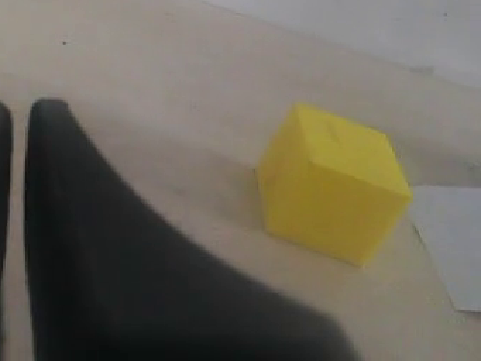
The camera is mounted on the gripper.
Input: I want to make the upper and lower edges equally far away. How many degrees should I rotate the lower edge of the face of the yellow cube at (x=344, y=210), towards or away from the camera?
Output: Turn it 42° towards the camera
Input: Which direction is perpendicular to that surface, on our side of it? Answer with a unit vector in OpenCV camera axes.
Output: (0.03, 0.64, -0.76)
